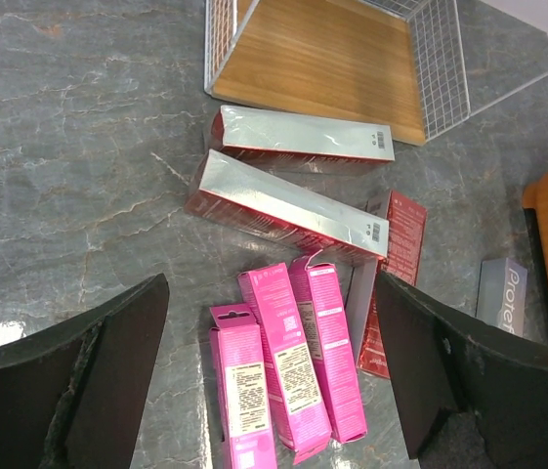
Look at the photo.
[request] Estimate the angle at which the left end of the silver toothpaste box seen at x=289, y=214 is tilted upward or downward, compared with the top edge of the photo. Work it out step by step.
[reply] Ends: left x=191, y=180; right x=388, y=249
Result: upward by 19°
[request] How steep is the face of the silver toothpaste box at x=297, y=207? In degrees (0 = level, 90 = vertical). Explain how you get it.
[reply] Normal (right, down, forward): [0.44, -0.22, -0.87]
Up: [0.43, -0.21, -0.88]
Result: 1°
